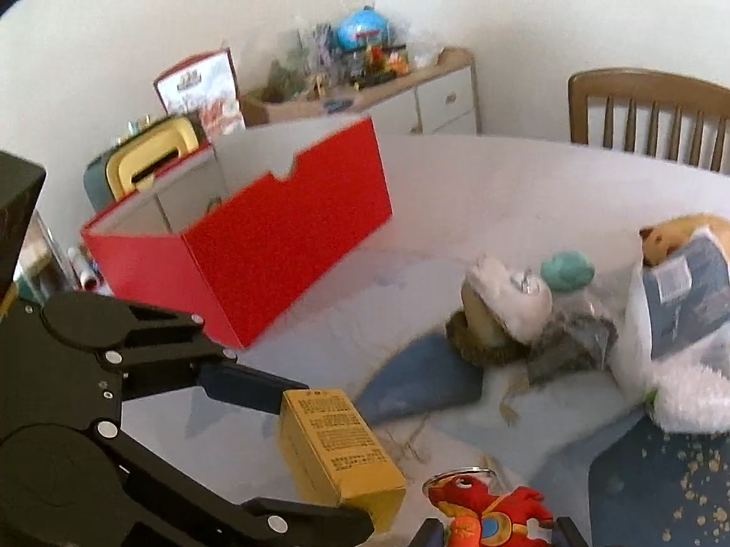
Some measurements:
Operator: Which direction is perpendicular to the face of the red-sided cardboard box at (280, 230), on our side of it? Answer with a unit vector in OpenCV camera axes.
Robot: (0.76, 0.15, -0.63)
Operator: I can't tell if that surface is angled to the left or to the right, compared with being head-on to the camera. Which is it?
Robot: Right
